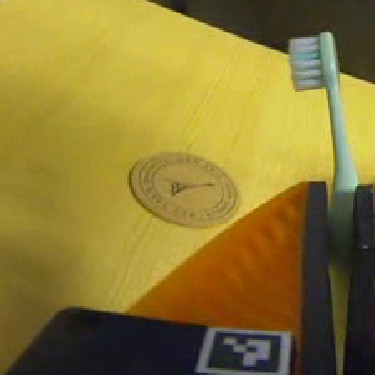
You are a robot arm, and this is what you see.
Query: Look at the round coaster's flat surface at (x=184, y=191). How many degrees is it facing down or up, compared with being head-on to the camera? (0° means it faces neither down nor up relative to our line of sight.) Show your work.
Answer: Normal (right, down, forward): x=0.22, y=-0.63, z=-0.75
Result: 39 degrees up
